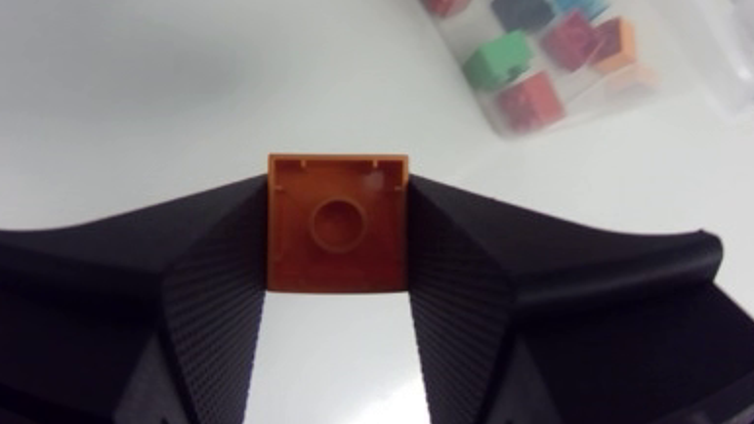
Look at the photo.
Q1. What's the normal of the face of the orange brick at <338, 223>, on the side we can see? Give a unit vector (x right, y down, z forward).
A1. (0.03, 0.11, -0.99)

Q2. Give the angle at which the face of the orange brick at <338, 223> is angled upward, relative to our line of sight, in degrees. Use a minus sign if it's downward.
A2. -8

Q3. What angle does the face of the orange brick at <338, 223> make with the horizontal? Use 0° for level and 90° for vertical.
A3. 15 deg

